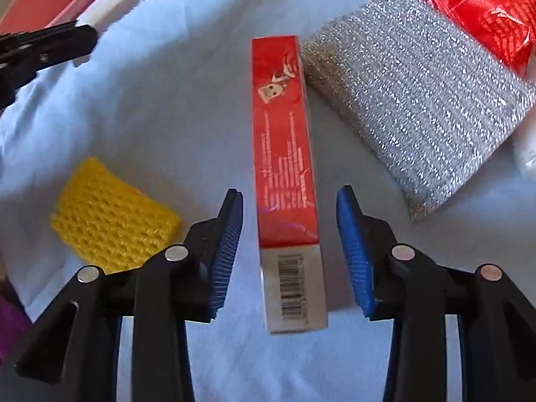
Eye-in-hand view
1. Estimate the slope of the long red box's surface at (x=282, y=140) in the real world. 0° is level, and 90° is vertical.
1°.
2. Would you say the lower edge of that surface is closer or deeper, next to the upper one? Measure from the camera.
Closer.
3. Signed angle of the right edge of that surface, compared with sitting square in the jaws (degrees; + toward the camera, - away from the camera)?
5
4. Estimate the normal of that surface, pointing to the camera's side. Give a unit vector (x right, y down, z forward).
x=-0.14, y=-0.17, z=-0.97
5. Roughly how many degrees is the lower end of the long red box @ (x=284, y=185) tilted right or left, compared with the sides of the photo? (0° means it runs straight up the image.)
Right by 4°.
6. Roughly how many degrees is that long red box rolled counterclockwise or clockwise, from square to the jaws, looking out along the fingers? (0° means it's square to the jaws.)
Counterclockwise by 6°.
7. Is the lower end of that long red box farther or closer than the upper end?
Closer.
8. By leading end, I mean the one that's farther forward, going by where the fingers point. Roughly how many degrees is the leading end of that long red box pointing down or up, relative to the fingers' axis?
Up by 50°.
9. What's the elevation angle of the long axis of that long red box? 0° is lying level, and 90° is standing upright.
2°.
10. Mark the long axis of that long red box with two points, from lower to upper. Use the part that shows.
(x=296, y=333) and (x=274, y=36)
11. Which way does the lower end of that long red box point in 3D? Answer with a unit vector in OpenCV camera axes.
x=0.06, y=0.98, z=-0.17
